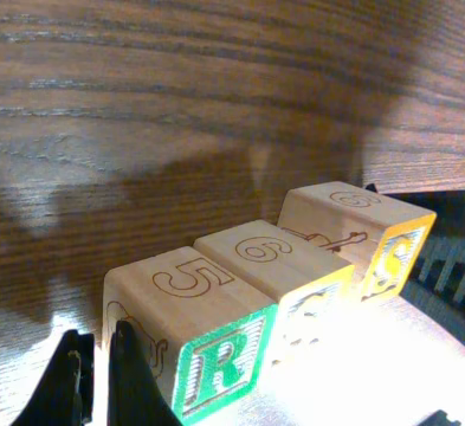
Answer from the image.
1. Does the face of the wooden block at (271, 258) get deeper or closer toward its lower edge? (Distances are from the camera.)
Closer.
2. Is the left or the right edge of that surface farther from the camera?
Right.
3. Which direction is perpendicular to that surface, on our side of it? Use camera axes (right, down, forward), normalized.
[0.16, -0.90, -0.40]
